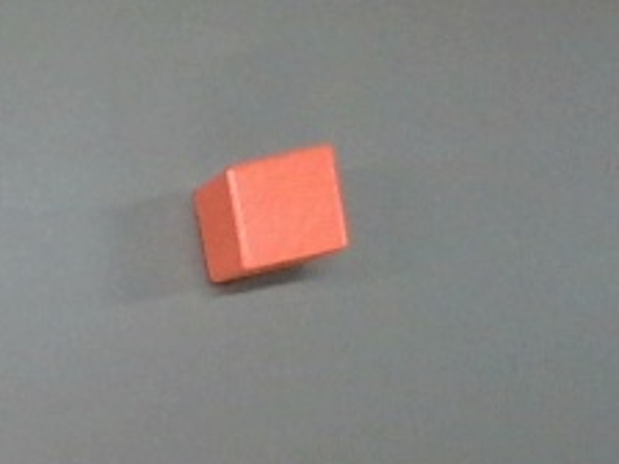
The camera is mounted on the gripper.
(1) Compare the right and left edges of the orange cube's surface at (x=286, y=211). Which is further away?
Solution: the right edge
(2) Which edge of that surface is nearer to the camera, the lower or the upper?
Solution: the lower edge
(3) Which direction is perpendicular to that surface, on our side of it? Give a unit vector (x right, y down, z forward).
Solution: (0.35, -0.13, -0.93)
